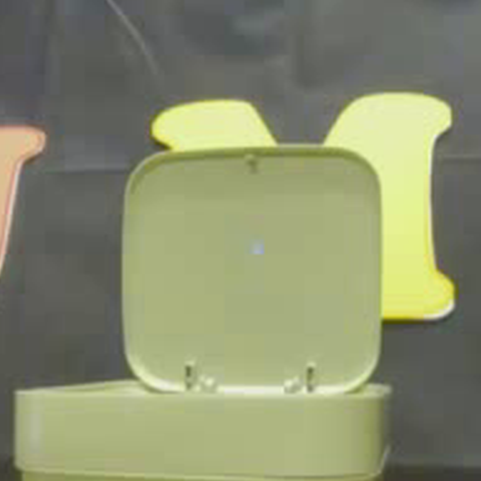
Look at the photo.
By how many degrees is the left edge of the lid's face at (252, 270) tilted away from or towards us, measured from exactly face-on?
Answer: away from us by 9°
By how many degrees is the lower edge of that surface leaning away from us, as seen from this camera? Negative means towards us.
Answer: -1
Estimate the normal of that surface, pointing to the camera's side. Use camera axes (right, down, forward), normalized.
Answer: [-0.18, -0.07, -0.98]
